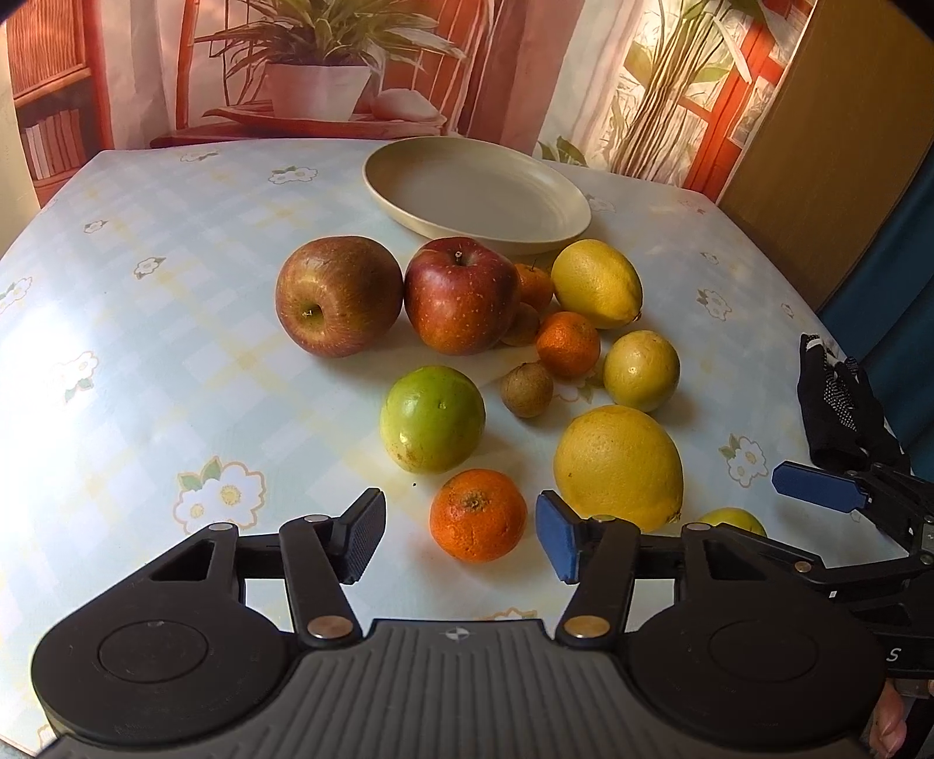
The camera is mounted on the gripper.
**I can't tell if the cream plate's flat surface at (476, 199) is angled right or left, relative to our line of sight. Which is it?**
Right

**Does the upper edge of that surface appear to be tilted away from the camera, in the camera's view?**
Yes

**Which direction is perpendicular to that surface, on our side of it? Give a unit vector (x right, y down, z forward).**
(0.20, -0.58, -0.79)

